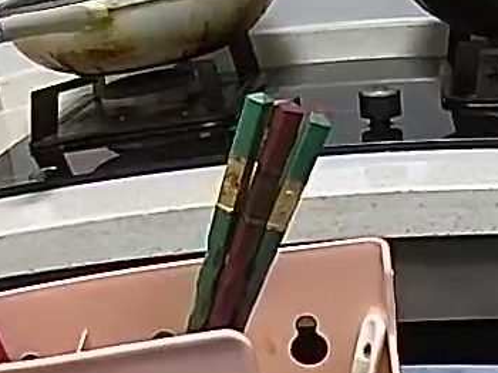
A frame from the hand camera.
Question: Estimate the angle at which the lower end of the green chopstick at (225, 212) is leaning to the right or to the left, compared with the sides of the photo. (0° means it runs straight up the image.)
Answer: 15° left

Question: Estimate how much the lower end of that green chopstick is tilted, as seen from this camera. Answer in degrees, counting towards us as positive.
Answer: -25

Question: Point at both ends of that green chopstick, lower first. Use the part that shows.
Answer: (194, 334) and (259, 91)

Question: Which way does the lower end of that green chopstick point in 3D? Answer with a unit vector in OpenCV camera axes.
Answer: x=-0.23, y=0.89, z=0.39

